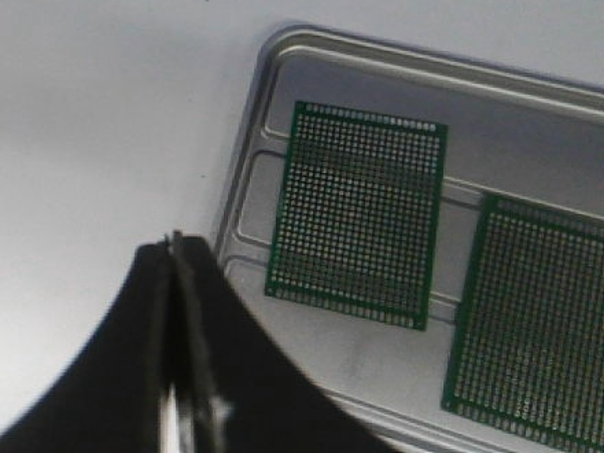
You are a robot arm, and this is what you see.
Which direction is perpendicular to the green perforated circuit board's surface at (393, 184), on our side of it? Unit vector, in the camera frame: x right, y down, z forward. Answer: x=0.06, y=-0.13, z=-0.99
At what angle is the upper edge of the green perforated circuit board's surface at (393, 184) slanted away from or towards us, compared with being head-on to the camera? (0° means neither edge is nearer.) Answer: Away by 11 degrees
